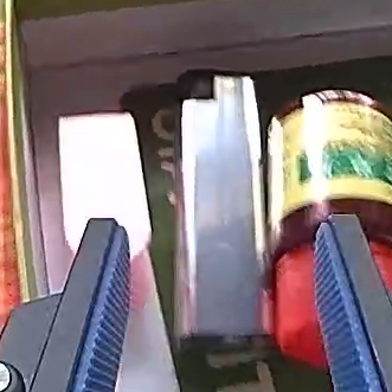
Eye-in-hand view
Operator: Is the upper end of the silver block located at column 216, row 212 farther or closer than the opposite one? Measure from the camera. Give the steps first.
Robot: Ends: upper column 215, row 74; lower column 218, row 349
Axis, lower to upper (right, down, forward): x=0.01, y=-0.84, z=0.54
Result: farther
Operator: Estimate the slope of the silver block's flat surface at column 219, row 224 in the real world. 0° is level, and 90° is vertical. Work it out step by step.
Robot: Normal (right, down, forward): x=0.01, y=-0.54, z=-0.84
Up: x=0.05, y=-0.55, z=-0.83
Result: 3 degrees
